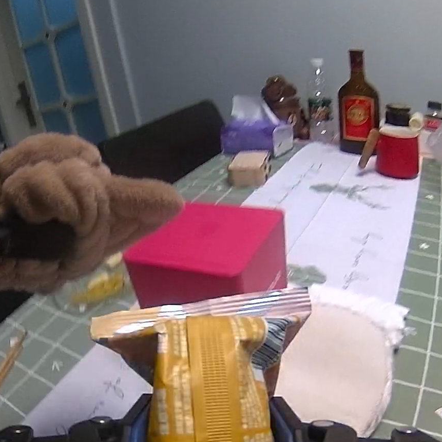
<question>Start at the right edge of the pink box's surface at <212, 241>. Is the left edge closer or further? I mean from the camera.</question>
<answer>Further</answer>
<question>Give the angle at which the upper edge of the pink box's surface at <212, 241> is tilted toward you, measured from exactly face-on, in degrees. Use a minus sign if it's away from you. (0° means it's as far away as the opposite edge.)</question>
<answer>-60</answer>
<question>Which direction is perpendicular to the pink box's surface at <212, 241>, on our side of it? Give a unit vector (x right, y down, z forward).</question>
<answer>[-0.14, -0.88, -0.45]</answer>
